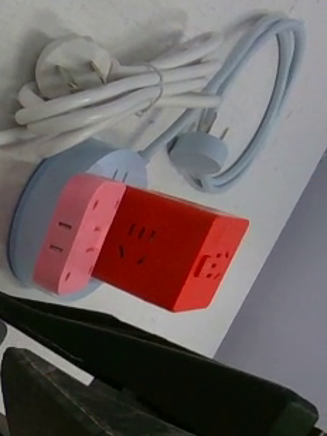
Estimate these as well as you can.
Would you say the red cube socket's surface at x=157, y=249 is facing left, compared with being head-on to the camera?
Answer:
Yes
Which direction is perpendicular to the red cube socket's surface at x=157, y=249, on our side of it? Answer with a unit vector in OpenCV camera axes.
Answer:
(-0.35, -0.04, -0.94)
